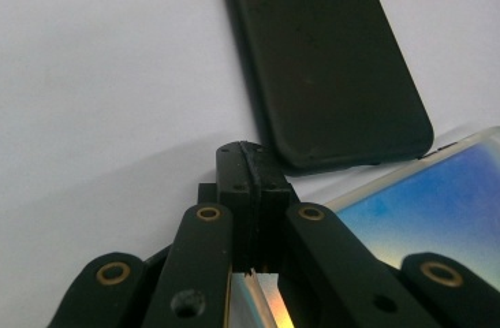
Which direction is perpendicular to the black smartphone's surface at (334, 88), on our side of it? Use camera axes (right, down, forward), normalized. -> x=0.30, y=-0.29, z=-0.91
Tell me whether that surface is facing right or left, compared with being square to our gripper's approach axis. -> Right
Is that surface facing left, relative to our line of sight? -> No
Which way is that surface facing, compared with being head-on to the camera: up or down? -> Up
